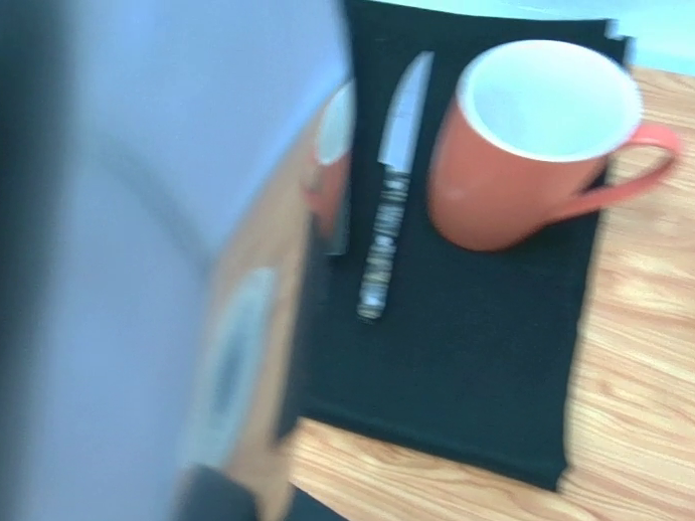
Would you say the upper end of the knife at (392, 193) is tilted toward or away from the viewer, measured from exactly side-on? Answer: away
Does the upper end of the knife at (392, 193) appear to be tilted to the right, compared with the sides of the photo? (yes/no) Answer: yes
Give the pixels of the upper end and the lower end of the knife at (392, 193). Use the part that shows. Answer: (416, 51) and (370, 321)
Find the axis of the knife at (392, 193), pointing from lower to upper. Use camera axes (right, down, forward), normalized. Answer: (0.14, -0.81, 0.57)
